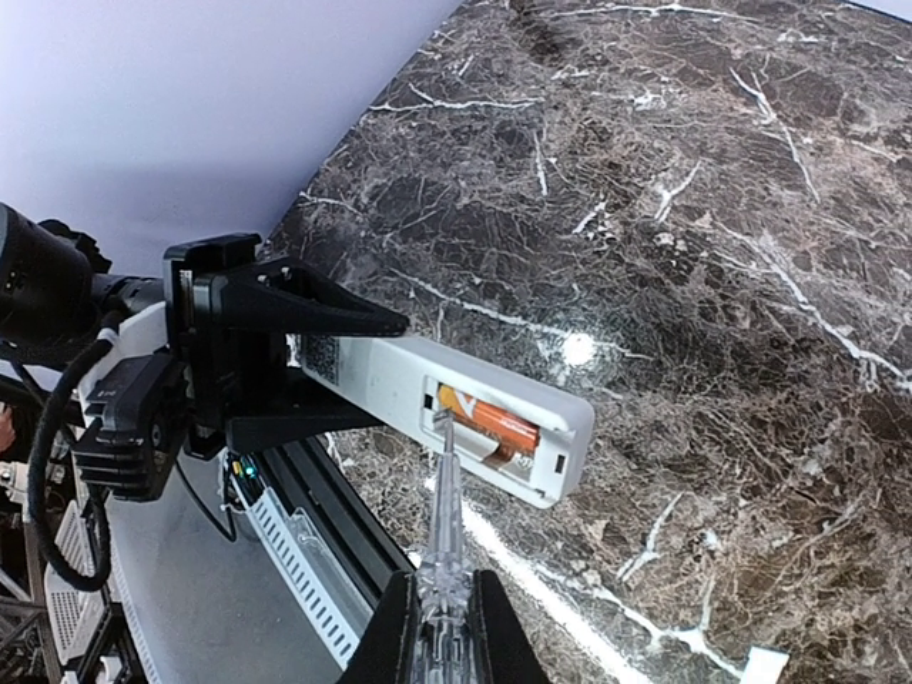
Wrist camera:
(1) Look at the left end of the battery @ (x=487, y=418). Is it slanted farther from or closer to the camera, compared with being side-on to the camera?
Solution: Farther
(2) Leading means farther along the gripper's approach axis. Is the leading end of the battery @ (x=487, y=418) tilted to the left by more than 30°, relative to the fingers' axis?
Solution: Yes
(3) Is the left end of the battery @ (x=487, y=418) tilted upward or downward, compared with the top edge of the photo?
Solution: Up
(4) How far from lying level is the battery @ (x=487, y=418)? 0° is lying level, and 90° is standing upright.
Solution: 1°
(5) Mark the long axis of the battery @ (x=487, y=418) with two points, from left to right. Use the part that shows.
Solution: (x=436, y=392) and (x=537, y=444)
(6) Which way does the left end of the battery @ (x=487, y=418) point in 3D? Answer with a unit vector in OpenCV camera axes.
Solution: (-0.75, -0.33, 0.58)
